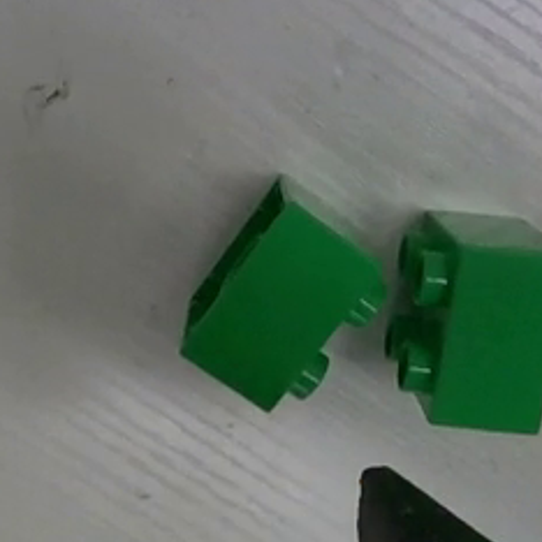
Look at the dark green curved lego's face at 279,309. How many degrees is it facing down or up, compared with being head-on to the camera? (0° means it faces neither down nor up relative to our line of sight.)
16° down

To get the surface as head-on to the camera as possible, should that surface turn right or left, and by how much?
Turn it 2° left

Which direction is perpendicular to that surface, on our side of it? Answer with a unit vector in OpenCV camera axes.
(0.03, 0.23, -0.97)

